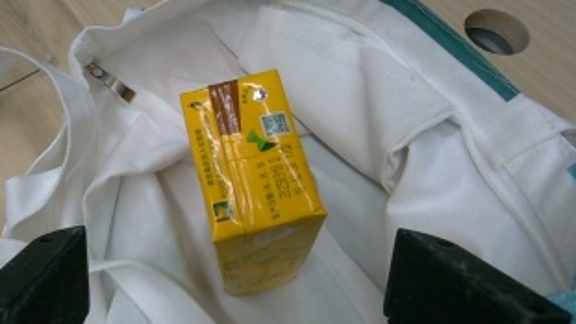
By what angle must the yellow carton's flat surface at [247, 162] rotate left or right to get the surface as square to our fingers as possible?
Turn it right by 9°

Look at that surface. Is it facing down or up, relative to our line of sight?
Up

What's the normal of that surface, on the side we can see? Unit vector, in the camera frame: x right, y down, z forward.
x=0.08, y=-0.46, z=-0.89

